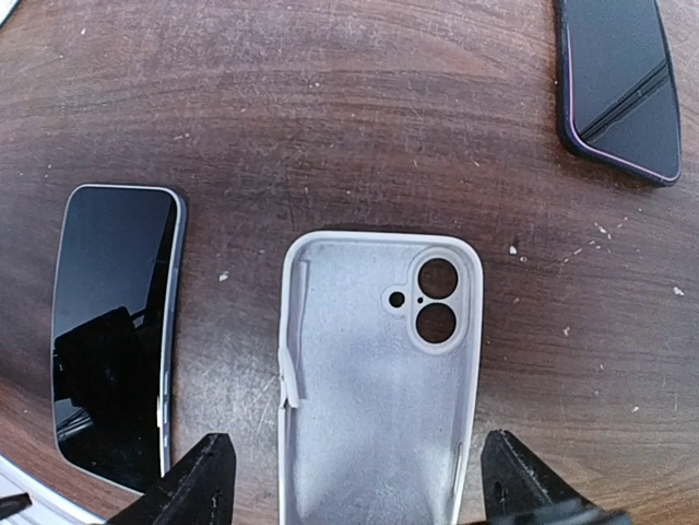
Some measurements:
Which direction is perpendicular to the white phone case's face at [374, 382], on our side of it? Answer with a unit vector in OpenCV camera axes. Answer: (-0.03, -0.04, -1.00)
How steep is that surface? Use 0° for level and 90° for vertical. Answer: 1 degree.
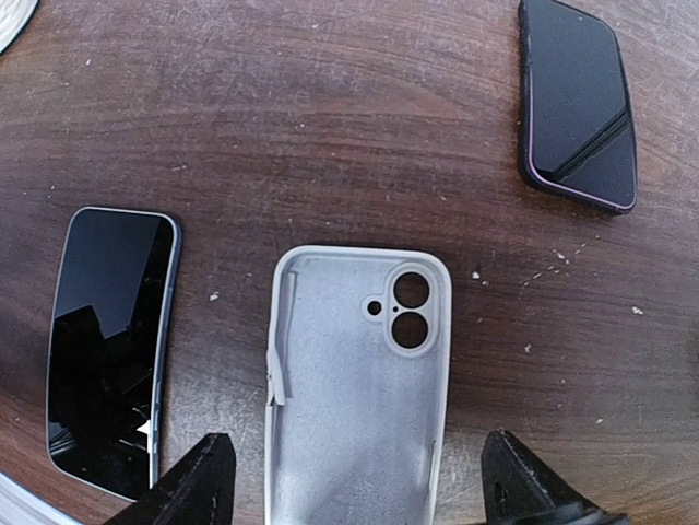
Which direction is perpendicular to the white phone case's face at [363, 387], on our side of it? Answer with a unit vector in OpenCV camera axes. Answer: (0.02, -0.14, -0.99)
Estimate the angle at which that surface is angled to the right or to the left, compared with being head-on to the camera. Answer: To the right by 3 degrees.
